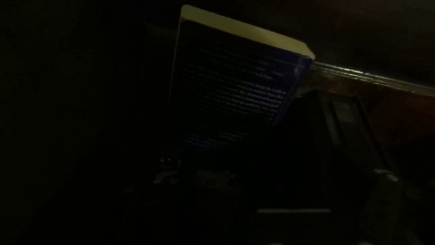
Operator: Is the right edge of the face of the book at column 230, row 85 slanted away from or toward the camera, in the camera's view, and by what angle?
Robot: Toward the camera by 6°.
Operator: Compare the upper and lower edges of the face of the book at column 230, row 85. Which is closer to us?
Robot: The upper edge.
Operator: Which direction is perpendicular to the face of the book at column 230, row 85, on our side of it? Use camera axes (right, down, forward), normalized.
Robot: (-0.14, 0.64, -0.76)
